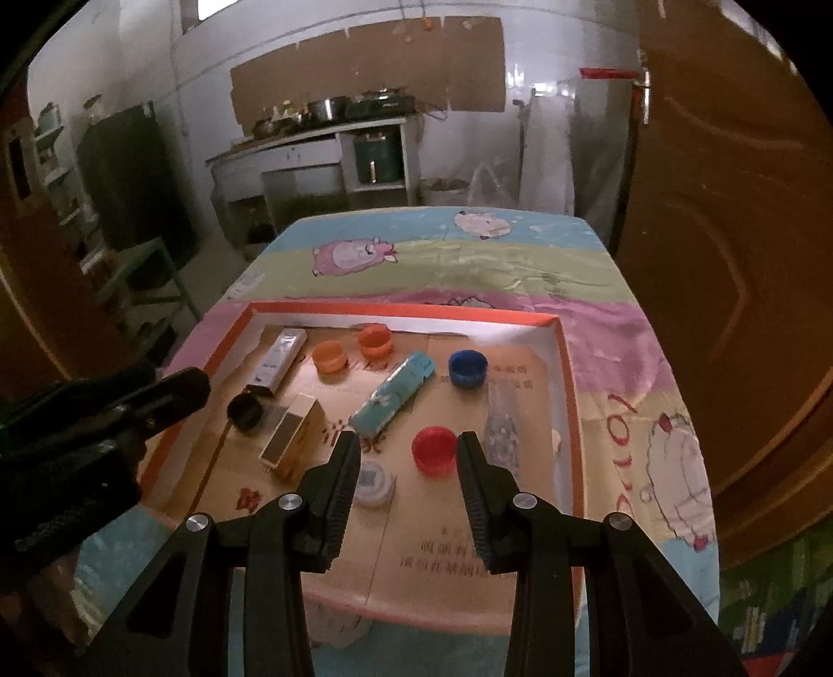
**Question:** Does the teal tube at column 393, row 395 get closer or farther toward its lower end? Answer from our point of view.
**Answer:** Closer

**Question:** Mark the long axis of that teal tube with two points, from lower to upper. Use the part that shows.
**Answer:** column 358, row 435 and column 427, row 354

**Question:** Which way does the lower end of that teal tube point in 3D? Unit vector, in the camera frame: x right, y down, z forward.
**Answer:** (-0.53, 0.58, -0.62)

